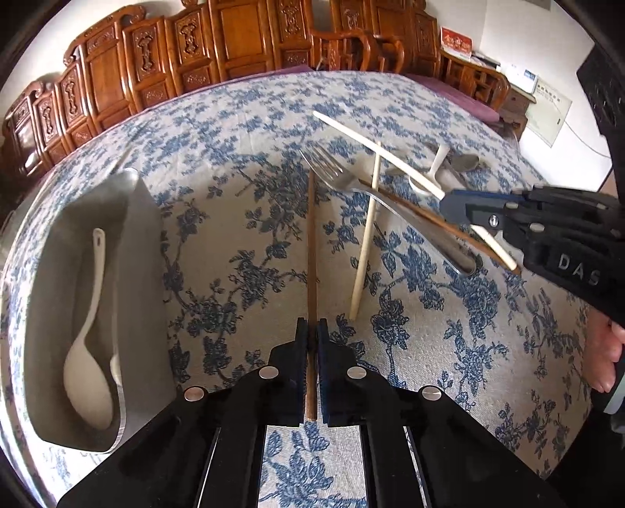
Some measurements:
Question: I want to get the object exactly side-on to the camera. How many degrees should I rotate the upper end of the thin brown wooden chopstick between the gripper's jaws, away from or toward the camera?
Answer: Turn it toward the camera by 40°.

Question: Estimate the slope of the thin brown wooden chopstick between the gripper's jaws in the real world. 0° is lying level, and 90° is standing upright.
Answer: 5°.

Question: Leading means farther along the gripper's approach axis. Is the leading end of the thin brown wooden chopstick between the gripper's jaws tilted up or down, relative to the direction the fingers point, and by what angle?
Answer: Up by 38°.

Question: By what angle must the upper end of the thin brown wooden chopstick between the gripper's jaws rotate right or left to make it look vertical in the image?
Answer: 0°.

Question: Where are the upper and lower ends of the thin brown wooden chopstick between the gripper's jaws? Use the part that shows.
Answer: [311, 170] and [312, 421]

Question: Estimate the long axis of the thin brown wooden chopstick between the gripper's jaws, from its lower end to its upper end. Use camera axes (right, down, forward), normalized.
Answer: [-0.01, -0.77, 0.63]

